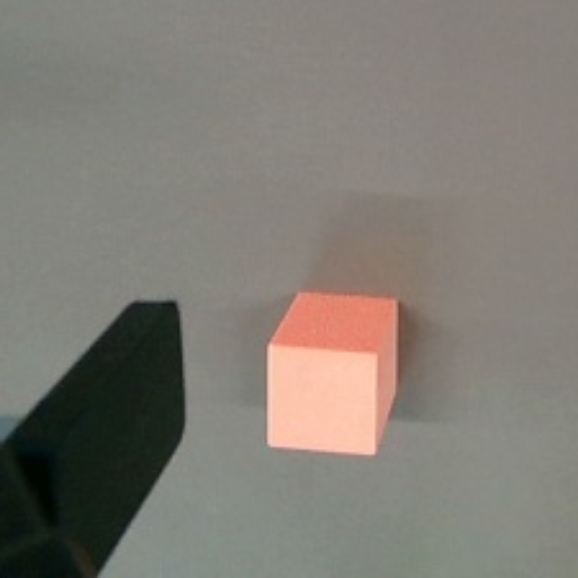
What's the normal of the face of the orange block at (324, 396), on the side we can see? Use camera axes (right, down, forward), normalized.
[-0.26, 0.47, -0.84]
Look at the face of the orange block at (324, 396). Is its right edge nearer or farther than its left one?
nearer
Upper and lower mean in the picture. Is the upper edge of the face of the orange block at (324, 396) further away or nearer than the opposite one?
nearer
